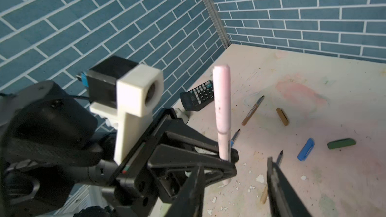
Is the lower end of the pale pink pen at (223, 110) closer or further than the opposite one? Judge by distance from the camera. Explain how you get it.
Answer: Ends: lower (225, 161); upper (221, 65)
Axis, upper to lower (right, down, forward): [0.13, 0.77, 0.62]
Result: further
